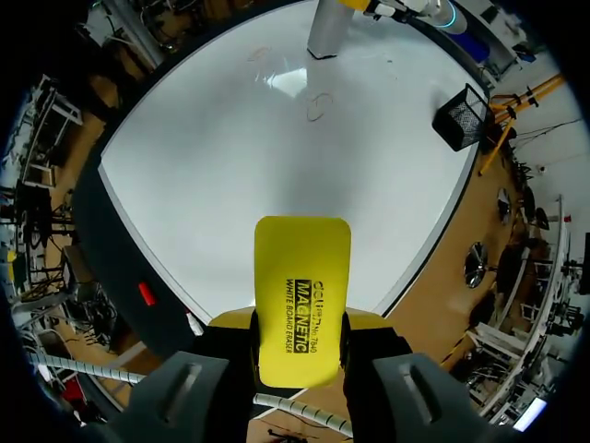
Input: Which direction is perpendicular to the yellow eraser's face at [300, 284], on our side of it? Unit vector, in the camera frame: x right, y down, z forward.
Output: x=-0.03, y=-0.11, z=-0.99
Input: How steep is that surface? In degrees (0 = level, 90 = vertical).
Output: 4°
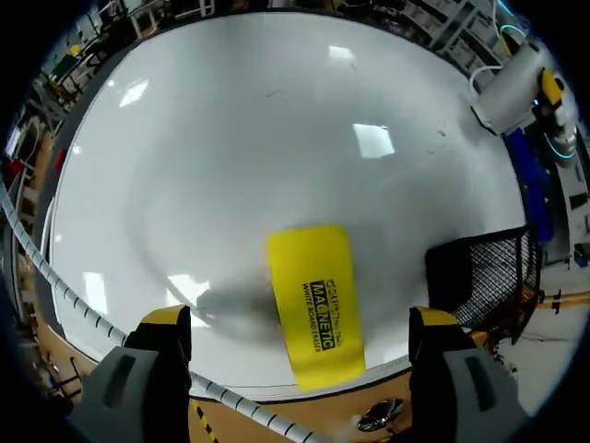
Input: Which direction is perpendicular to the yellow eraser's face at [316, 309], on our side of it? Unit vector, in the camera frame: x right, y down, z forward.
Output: x=0.06, y=-0.21, z=-0.98
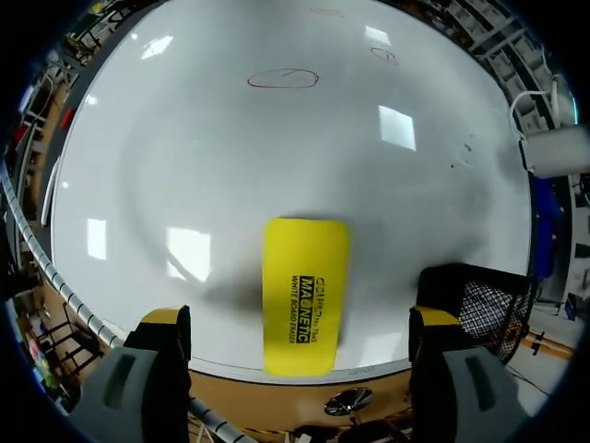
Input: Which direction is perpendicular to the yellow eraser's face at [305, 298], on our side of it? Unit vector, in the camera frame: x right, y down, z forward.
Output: x=0.06, y=-0.04, z=-1.00
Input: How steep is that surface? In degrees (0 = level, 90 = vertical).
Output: 1°
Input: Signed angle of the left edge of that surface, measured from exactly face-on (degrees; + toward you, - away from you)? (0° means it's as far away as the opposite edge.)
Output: 7
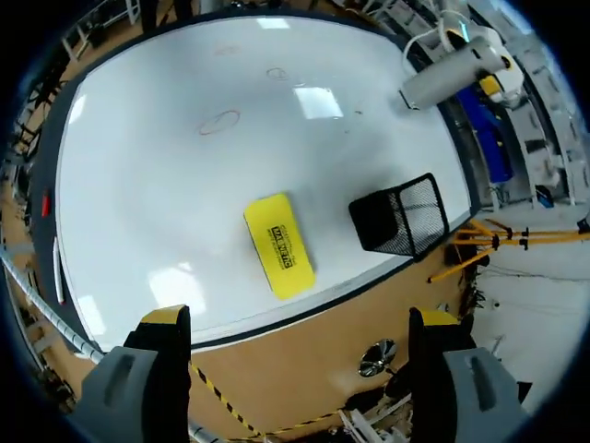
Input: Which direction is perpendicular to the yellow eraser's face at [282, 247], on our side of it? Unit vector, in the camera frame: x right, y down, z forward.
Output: x=0.23, y=-0.06, z=-0.97
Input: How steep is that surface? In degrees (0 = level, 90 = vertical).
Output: 2°
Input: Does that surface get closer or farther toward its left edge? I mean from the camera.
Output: Closer
